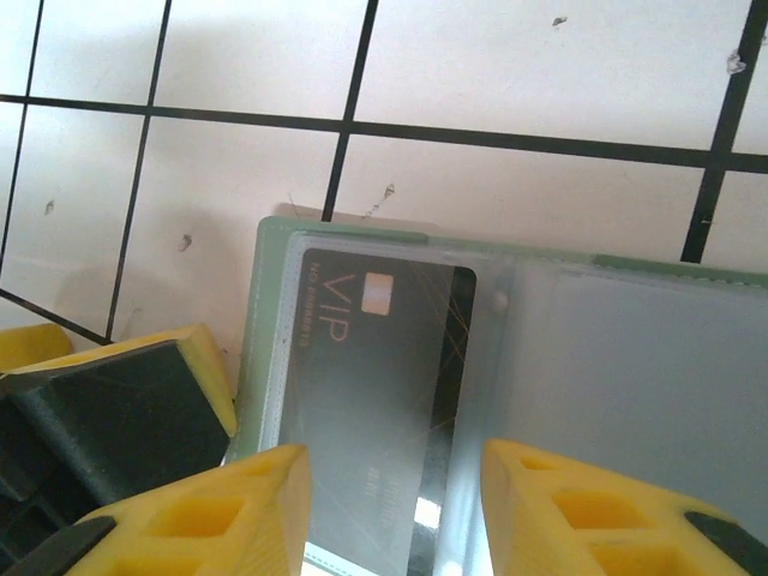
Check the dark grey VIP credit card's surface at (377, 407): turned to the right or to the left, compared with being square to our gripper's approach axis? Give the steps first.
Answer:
Normal (right, down, forward): (-0.50, -0.04, -0.87)
Fingers: (0.00, -0.44, 0.90)
Result: To the left
